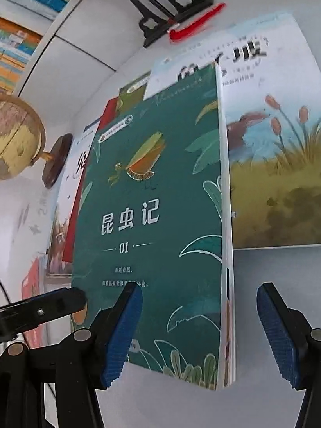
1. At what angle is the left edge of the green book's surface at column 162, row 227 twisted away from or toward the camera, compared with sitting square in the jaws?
Away by 34 degrees.
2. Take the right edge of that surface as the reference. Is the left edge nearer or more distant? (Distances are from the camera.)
More distant.
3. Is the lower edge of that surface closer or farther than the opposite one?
Closer.
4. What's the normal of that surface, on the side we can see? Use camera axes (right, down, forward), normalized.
[-0.66, -0.29, -0.69]
